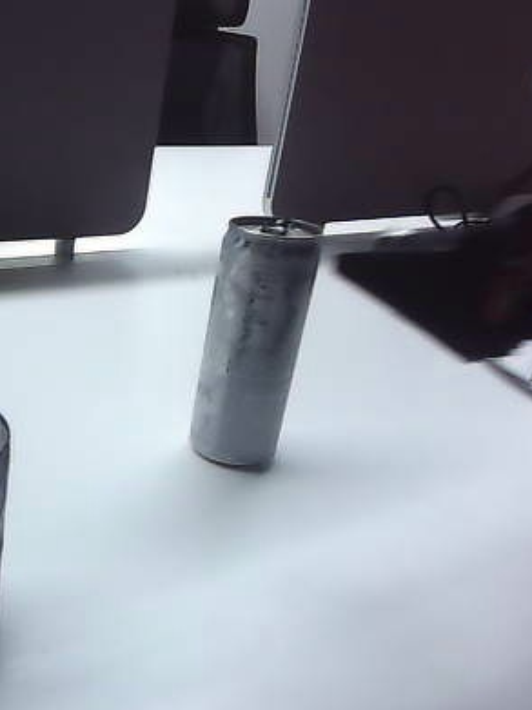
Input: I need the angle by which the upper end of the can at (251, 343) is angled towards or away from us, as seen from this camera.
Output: 22 deg towards
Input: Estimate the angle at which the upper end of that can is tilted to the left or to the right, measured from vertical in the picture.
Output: 12 deg right
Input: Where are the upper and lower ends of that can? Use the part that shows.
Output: (279, 217) and (225, 463)
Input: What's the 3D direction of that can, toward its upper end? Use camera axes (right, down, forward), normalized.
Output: x=0.19, y=-0.91, z=-0.37
